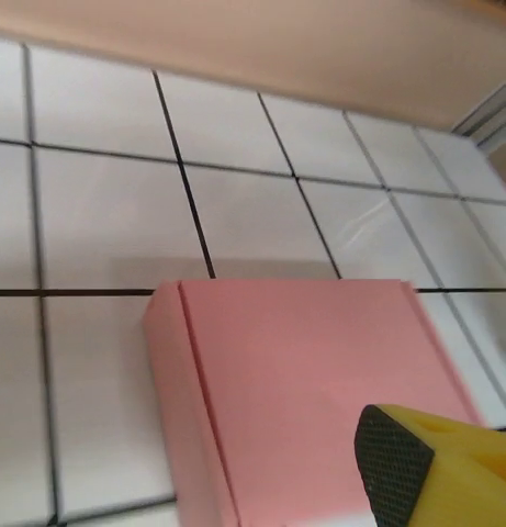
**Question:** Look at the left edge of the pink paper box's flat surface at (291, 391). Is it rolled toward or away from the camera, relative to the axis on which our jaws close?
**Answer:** Toward.

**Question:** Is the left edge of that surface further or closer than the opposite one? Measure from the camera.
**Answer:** Closer.

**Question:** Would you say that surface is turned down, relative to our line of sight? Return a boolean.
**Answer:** False

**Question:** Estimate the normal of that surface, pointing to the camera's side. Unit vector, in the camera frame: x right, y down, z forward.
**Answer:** x=0.50, y=-0.51, z=-0.70

